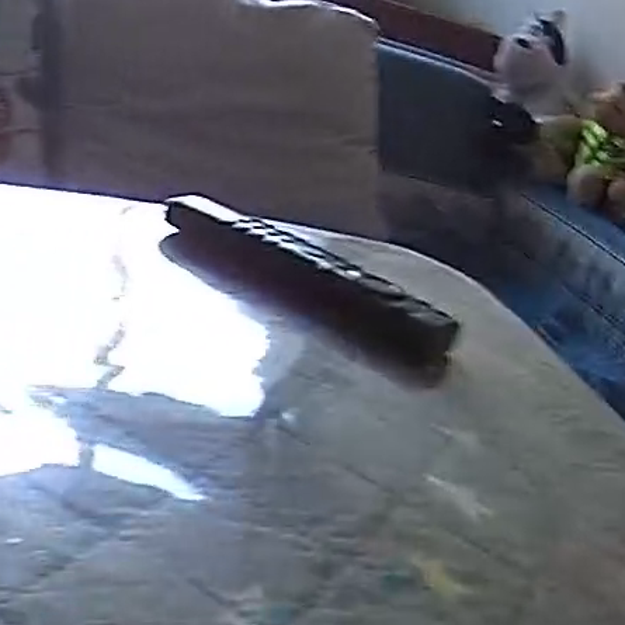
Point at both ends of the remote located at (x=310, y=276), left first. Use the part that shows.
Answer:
(x=166, y=207) and (x=450, y=351)
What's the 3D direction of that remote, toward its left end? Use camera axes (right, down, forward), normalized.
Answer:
(-0.81, -0.40, 0.43)
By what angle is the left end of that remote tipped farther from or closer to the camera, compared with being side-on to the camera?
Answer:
27° farther from the camera
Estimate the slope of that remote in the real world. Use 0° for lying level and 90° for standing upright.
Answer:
0°
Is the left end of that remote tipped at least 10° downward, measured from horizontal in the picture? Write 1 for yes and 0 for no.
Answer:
0
